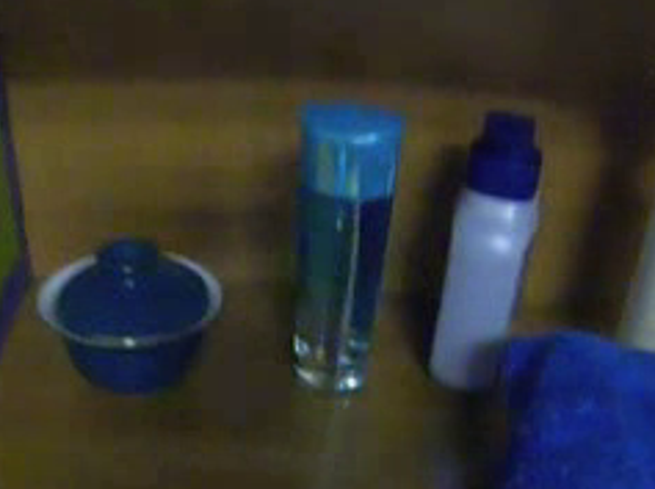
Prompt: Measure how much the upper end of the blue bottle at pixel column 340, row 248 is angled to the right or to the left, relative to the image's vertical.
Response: 5° to the right.

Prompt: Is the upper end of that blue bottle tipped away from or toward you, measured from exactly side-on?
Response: Toward me.

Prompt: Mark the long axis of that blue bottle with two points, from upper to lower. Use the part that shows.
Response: column 350, row 104 and column 325, row 392

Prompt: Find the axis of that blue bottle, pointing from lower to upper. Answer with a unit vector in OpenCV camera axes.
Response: (0.07, -0.82, -0.57)

